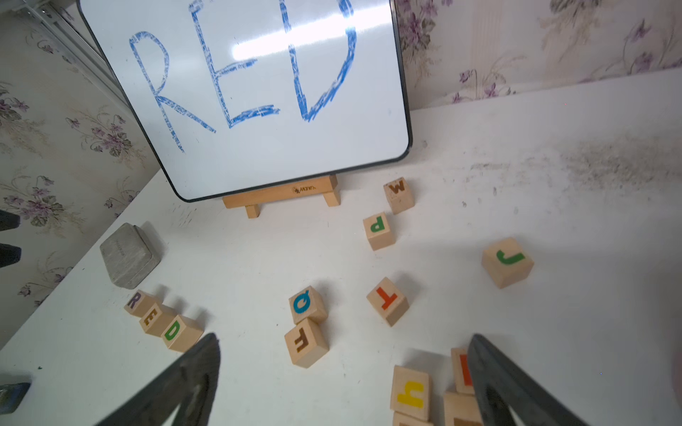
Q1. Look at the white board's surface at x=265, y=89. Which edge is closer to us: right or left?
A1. right

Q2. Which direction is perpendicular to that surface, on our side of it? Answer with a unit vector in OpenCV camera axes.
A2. x=-0.23, y=0.48, z=-0.85

